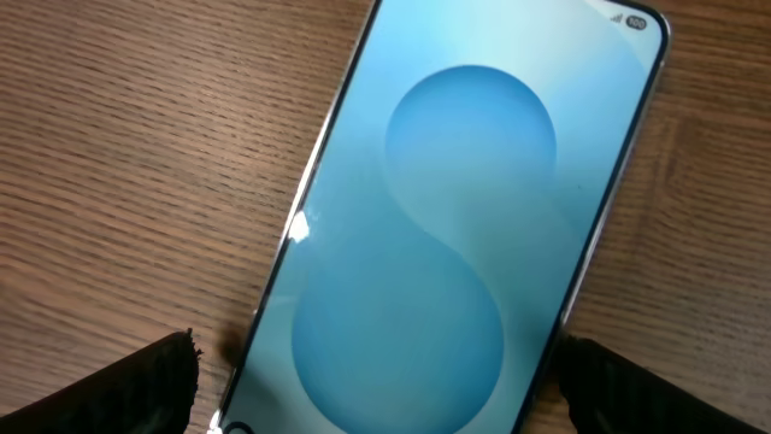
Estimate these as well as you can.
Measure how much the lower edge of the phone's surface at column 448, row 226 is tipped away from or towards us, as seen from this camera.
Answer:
0 degrees
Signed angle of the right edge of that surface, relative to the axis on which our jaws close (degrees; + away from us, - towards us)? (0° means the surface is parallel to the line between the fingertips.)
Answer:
-4
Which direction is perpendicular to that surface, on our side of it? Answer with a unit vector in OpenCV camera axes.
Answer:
[-0.08, -0.03, -1.00]
